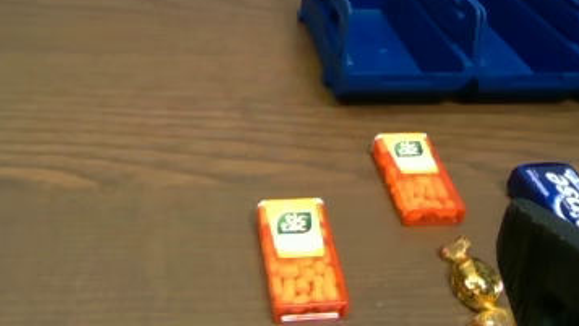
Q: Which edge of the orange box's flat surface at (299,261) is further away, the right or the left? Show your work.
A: Normal (right, down, forward): (0.12, -0.66, -0.74)
Result: the right edge
